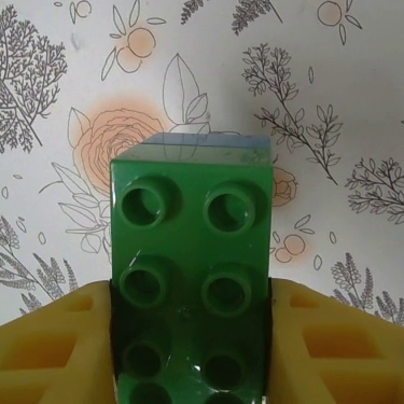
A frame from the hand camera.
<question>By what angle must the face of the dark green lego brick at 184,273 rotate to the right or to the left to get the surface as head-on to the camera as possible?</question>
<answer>turn it 8° right</answer>
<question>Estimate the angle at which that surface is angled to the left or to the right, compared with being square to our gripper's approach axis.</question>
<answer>8° left</answer>
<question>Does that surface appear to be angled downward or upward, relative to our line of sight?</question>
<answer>down</answer>
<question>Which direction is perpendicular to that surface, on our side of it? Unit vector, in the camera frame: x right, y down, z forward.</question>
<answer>[-0.09, 0.28, -0.96]</answer>
